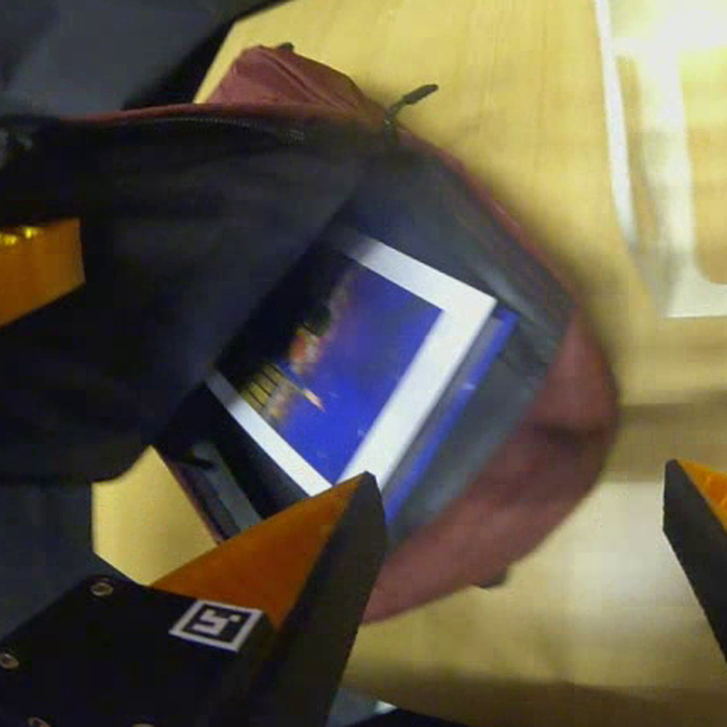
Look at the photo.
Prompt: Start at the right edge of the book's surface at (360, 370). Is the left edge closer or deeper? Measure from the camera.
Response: Deeper

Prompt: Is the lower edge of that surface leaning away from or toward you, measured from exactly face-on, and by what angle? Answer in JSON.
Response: {"direction": "toward", "degrees": 6}

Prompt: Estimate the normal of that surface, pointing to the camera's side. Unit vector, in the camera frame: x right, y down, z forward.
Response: x=-0.62, y=-0.09, z=-0.78

